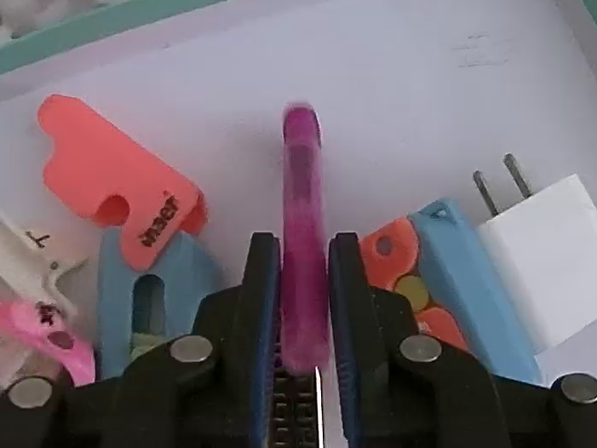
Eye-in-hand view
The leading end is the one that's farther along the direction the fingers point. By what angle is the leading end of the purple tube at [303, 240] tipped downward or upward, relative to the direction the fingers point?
up by 21°
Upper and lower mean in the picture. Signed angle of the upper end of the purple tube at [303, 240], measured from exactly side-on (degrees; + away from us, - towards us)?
44
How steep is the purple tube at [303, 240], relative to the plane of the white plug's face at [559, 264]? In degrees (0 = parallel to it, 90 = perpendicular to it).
31°
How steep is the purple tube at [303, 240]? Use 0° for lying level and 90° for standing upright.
31°
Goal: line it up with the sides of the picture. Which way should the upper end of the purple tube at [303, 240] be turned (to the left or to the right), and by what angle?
turn it right by 1°
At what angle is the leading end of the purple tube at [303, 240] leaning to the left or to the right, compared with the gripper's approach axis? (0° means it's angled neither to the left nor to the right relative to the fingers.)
0°
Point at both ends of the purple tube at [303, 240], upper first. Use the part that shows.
[301, 104] and [305, 375]
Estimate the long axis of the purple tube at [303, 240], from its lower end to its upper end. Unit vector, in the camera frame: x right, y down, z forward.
[0.00, -0.74, 0.67]
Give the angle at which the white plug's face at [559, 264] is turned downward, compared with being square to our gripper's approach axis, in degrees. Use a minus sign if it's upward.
-38
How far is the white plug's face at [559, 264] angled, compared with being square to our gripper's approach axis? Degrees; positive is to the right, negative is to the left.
-4
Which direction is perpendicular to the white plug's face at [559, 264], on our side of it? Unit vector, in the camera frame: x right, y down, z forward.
[-0.06, -0.19, -0.98]
